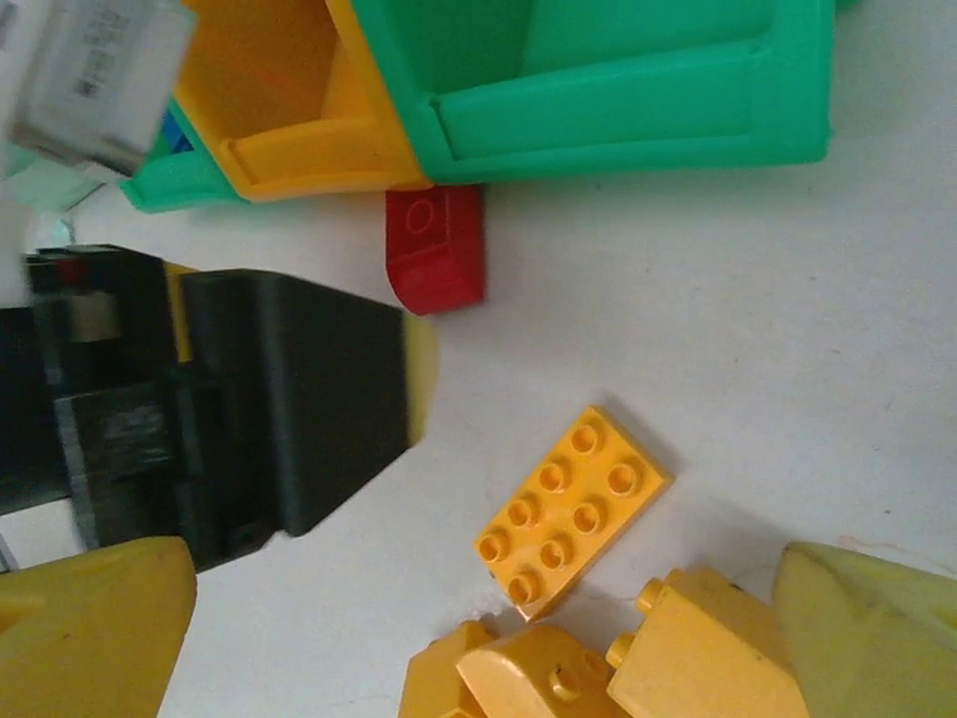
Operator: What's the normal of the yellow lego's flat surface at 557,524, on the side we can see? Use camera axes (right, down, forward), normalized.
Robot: (-0.60, -0.14, -0.79)
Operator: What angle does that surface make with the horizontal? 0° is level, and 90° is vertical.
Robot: 0 degrees
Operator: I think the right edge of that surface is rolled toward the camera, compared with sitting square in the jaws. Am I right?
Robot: Yep
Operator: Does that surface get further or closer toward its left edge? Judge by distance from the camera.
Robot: Further
